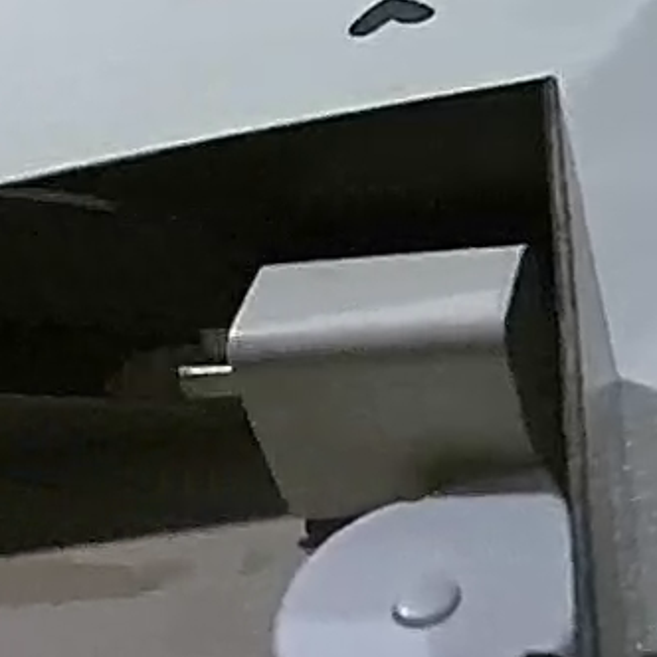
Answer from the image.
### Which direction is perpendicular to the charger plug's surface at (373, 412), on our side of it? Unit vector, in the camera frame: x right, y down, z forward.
[-0.28, 0.54, -0.79]

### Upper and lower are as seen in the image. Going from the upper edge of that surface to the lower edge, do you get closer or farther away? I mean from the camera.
Farther away.

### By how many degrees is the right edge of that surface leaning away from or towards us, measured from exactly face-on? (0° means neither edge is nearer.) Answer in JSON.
{"direction": "towards", "degrees": 18}

